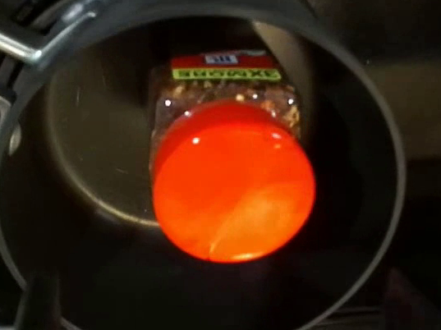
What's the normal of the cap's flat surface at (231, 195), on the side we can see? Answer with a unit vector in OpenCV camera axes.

(0.04, 0.38, -0.93)

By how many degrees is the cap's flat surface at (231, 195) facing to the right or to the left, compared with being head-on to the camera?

3 degrees right.

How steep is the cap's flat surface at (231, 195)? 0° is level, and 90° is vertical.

10 degrees.

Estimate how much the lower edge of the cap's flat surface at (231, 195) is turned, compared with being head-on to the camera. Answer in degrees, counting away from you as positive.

25

